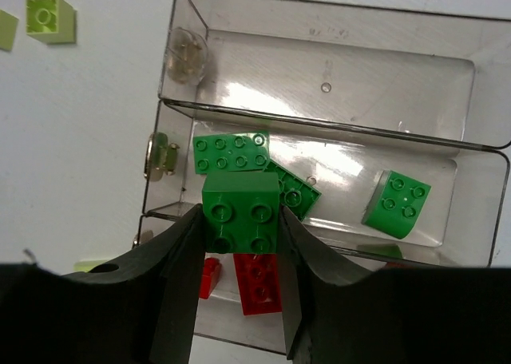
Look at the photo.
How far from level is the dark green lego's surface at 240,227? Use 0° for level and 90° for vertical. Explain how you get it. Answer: Normal (right, down, forward): [0.01, 0.35, -0.94]
Up: [-0.13, 0.04, -0.99]
Result: 20 degrees
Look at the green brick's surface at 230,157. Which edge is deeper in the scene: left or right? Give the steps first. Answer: Normal (right, down, forward): [-0.14, 0.03, -0.99]
Result: the left edge
